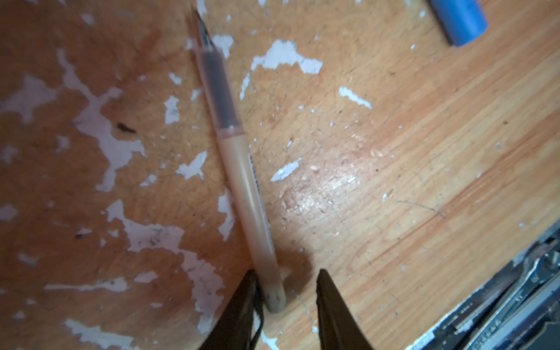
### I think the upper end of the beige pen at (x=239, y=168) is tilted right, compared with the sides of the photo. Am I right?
No.

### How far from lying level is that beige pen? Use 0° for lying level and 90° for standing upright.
2°.

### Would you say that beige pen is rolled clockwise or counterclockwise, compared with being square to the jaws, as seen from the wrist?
Counterclockwise.

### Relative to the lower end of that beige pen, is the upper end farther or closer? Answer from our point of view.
Closer.

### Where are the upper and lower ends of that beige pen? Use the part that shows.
(x=195, y=10) and (x=280, y=311)

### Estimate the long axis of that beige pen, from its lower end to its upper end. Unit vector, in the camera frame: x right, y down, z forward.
(-0.25, -0.95, -0.19)

